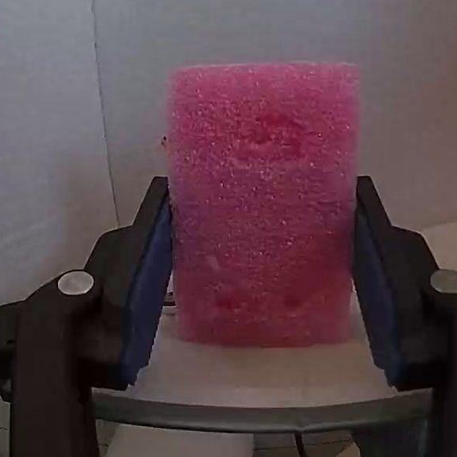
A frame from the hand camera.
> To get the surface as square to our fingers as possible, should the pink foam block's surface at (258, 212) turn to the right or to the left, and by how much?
Turn it 1° right.
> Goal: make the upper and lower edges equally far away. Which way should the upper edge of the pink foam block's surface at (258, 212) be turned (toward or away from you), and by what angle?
Turn it 15° away from me.
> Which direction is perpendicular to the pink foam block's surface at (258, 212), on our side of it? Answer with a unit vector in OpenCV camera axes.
x=-0.07, y=0.29, z=-0.95
